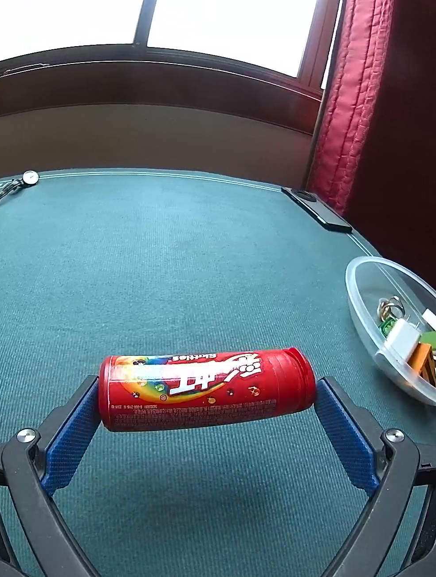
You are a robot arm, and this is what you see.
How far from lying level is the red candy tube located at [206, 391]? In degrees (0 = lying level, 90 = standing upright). 3°.
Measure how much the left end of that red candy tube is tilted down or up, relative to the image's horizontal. 4° down.
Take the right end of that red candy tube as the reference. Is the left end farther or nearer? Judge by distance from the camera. Nearer.
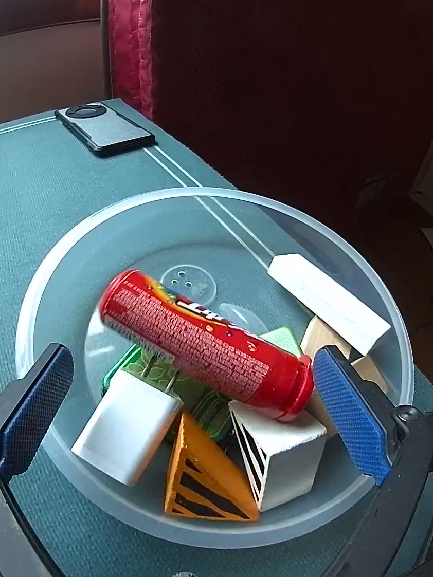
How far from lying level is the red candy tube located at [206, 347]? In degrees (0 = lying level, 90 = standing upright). 5°.
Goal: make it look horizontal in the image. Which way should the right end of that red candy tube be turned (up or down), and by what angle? Turn it 29° up.
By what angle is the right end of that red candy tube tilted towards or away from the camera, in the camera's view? 0°.
